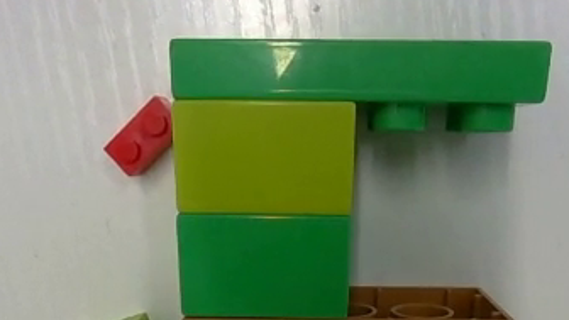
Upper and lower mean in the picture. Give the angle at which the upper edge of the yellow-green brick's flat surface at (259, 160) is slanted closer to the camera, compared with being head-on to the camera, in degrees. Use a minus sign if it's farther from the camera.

2

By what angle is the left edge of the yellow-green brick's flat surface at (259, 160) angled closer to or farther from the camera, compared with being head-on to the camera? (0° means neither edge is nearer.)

farther by 7 degrees

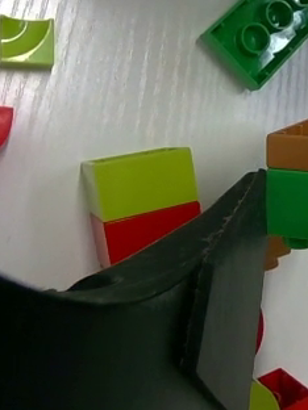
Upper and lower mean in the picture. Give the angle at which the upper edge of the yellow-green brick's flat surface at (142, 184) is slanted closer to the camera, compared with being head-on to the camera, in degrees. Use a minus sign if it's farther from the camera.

3

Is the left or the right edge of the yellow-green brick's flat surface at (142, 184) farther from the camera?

right

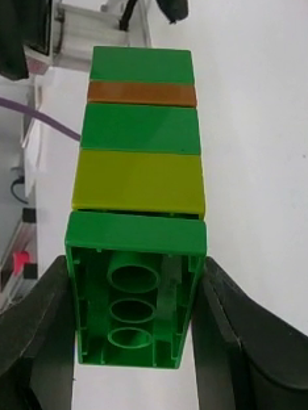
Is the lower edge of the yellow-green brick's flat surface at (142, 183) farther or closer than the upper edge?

closer

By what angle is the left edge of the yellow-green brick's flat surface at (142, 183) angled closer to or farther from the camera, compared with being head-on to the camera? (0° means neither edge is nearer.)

closer by 3 degrees

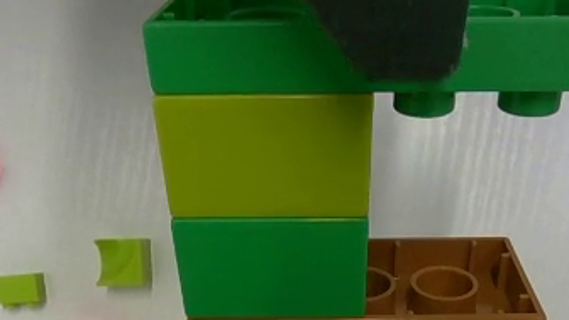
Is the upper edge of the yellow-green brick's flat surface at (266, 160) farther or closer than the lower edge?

closer

